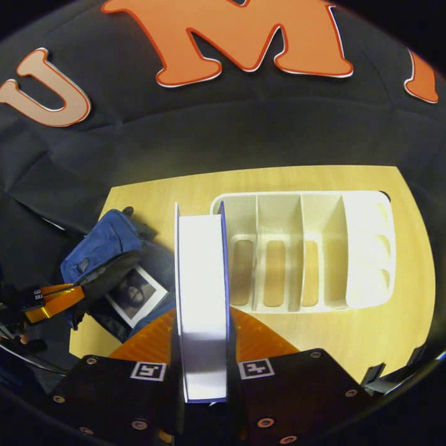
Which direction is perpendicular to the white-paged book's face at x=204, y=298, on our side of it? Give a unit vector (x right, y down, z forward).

[0.04, -0.29, -0.96]

